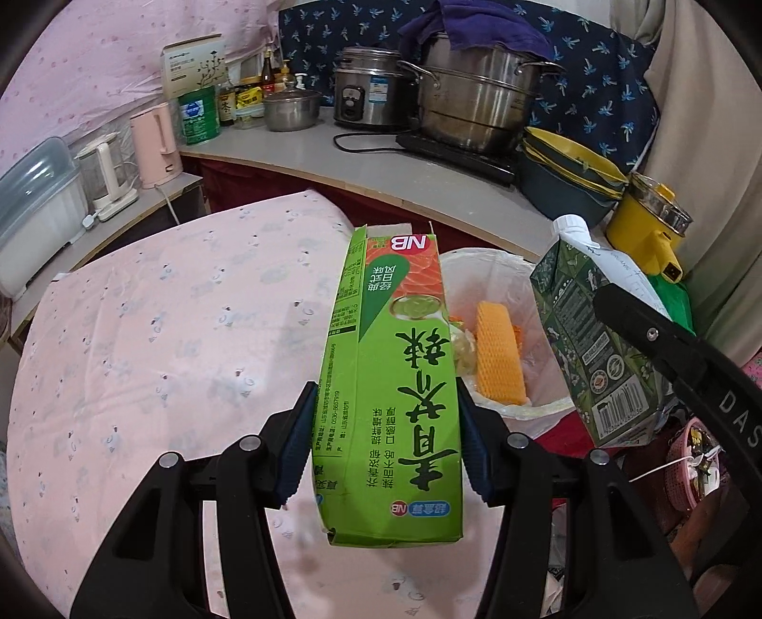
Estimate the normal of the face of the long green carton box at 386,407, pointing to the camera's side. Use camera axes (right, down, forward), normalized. [-0.18, -0.63, -0.76]
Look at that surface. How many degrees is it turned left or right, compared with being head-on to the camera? 10° left
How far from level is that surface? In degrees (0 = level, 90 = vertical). 14°
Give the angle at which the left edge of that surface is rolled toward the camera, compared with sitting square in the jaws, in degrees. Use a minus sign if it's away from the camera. -11
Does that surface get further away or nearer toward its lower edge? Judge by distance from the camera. Nearer
